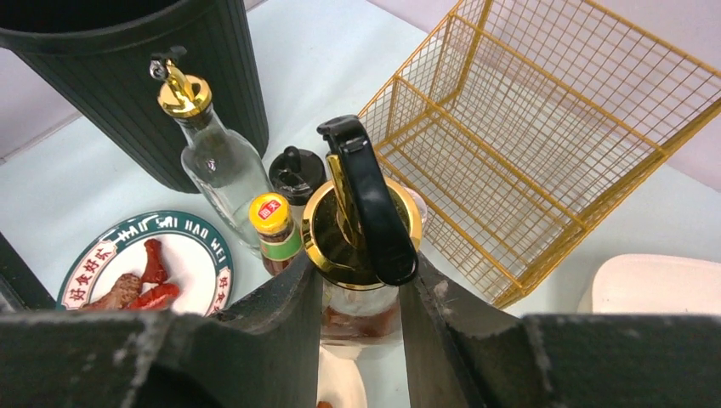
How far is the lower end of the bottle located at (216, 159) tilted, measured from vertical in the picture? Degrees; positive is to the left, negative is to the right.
-25
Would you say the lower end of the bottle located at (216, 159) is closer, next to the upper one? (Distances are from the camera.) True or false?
False
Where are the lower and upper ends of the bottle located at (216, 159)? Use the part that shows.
(261, 254) and (166, 49)
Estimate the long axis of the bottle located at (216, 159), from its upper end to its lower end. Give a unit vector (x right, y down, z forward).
[0.02, 0.61, 0.79]
